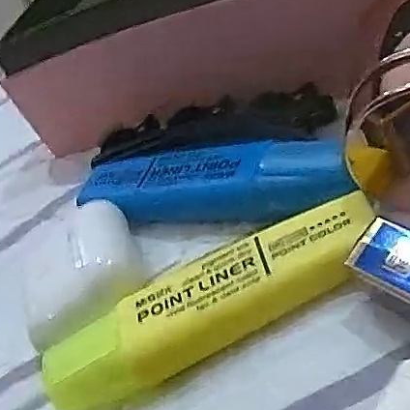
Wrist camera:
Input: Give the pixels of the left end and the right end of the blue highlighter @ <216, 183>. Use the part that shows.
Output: <76, 197> and <358, 174>
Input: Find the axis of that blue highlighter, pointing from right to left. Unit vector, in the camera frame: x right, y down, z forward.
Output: x=-0.84, y=0.04, z=0.55
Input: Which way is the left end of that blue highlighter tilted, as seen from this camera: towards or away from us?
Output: Away from us.
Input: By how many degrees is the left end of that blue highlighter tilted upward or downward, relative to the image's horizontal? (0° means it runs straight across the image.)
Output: Downward by 5 degrees.
